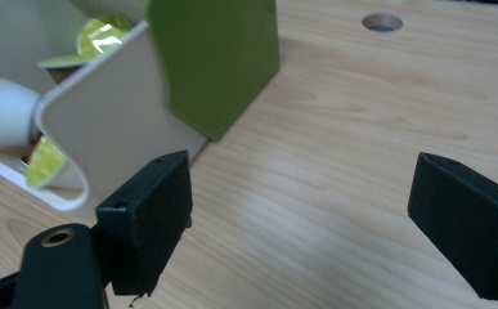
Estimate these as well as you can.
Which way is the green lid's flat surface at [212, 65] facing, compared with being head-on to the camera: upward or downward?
Downward
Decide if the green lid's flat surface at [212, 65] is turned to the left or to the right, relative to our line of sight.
To the right
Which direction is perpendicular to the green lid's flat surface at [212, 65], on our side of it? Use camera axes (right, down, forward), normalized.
[0.84, 0.33, -0.43]
